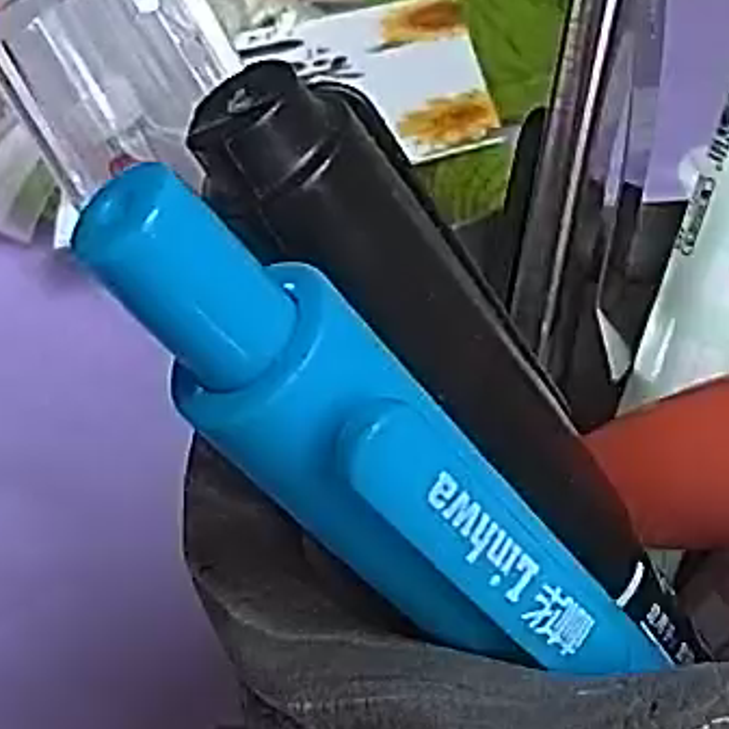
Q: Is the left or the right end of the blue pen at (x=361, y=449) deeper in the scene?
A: right
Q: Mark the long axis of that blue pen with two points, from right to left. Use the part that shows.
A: (x=629, y=705) and (x=103, y=183)
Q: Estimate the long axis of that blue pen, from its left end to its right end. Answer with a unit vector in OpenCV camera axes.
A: [0.61, 0.64, 0.48]
